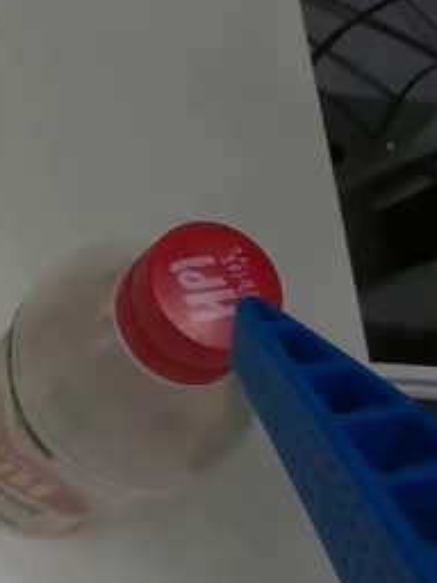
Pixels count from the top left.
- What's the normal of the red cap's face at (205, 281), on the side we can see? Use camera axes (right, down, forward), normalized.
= (0.34, -0.32, -0.89)
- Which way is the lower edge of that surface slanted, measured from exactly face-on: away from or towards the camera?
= towards the camera
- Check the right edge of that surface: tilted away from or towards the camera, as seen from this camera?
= away from the camera
